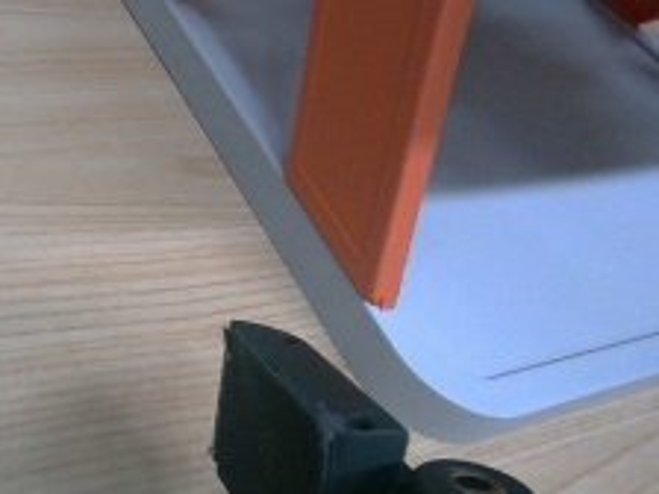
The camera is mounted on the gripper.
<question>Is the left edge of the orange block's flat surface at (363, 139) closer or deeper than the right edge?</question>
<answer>Deeper.</answer>
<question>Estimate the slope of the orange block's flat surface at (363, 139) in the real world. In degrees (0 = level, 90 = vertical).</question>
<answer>89 degrees.</answer>
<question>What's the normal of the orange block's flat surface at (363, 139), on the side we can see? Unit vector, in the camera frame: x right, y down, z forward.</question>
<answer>(-0.70, 0.07, -0.72)</answer>
